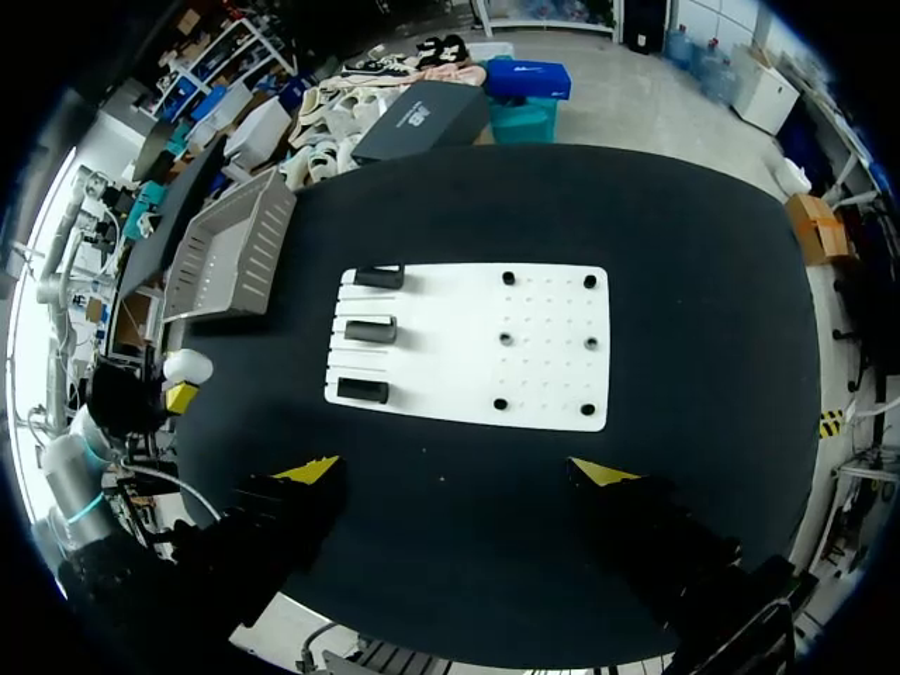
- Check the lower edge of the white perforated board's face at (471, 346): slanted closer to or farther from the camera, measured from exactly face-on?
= Closer.
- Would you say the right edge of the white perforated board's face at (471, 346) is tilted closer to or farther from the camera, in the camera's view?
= Closer.
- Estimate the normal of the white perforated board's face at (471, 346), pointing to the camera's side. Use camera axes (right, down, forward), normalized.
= [-0.27, -0.19, -0.94]
